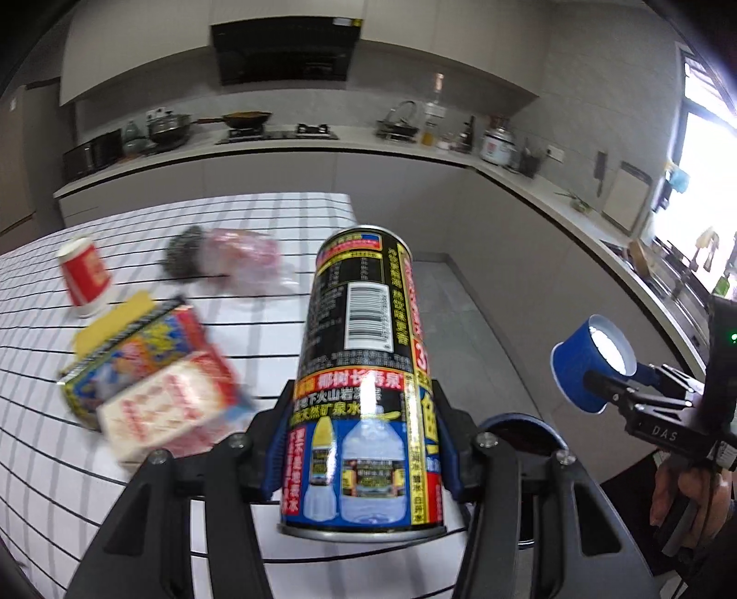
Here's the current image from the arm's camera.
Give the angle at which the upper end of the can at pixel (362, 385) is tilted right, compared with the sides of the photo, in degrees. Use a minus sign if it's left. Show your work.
Ends: upper (355, 226); lower (368, 542)
Result: -2
